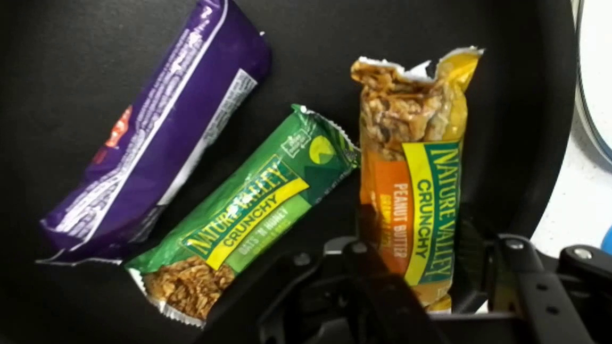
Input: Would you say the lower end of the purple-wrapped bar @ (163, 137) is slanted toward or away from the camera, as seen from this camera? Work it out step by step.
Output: Ends: lower (66, 273); upper (249, 15)
Axis, upper to lower (right, down, forward): [-0.60, 0.79, 0.13]
Result: Away from the camera
